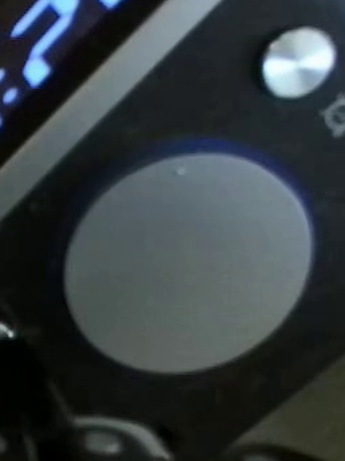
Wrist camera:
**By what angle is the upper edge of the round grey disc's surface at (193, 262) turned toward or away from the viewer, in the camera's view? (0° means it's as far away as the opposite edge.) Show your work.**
Normal (right, down, forward): [0.24, 0.35, -0.91]
Result: toward the viewer by 23°

